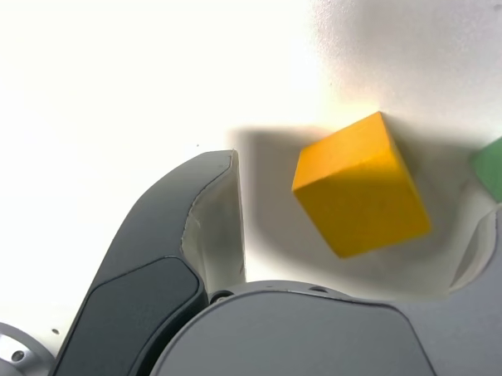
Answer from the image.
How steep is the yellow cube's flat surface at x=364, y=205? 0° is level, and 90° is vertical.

1 degree

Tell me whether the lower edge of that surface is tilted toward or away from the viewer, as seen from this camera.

Away

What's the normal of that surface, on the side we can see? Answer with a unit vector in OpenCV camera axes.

[-0.21, 0.50, -0.84]

